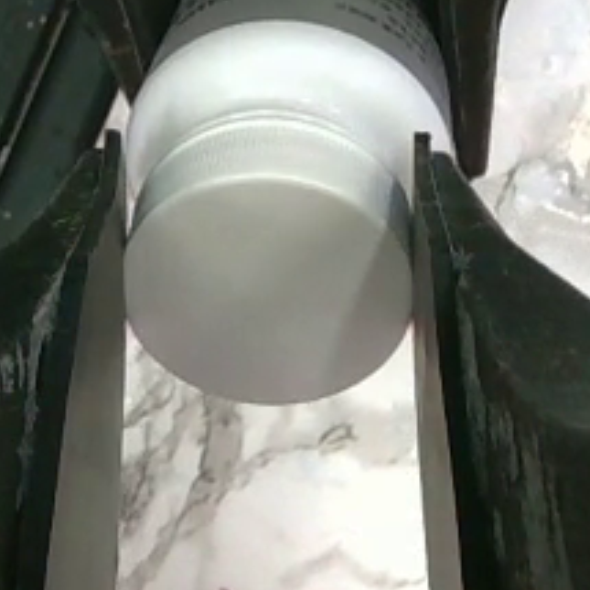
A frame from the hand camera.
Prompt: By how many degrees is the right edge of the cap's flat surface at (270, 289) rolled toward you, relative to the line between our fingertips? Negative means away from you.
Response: 1

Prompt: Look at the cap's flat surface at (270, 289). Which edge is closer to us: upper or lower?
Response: The upper edge.

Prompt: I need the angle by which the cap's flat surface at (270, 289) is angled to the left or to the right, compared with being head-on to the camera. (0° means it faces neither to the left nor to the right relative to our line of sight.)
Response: 4 degrees to the left.

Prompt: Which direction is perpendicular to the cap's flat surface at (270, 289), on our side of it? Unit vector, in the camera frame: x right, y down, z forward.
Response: (-0.03, 0.65, -0.76)

